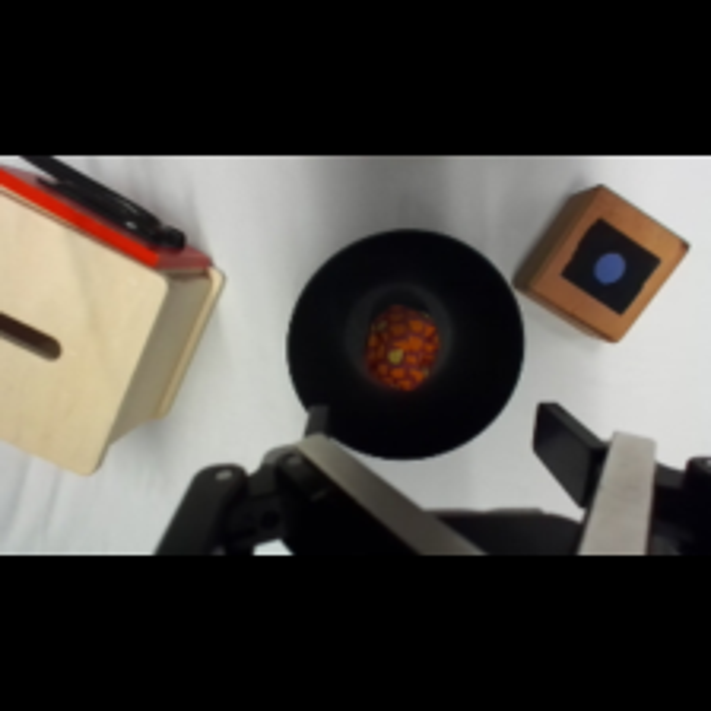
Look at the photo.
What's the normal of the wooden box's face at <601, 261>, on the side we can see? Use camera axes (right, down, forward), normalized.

(-0.03, 0.19, -0.98)

